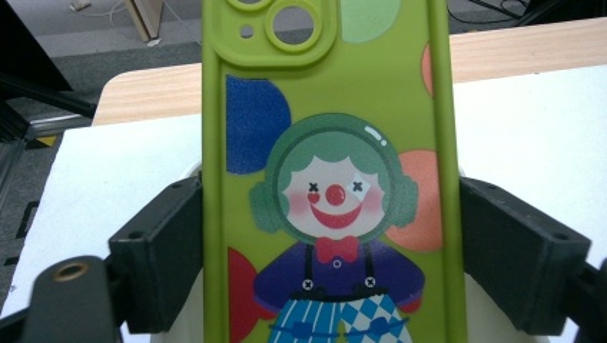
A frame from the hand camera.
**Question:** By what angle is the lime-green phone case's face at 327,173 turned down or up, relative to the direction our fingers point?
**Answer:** 21 degrees up

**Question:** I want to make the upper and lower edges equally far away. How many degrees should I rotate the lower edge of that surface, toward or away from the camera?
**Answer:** turn it 3 degrees away from the camera

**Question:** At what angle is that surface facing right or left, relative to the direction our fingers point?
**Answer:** 2 degrees right

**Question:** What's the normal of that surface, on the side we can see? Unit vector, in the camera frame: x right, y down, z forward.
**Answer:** (0.03, -0.06, -1.00)

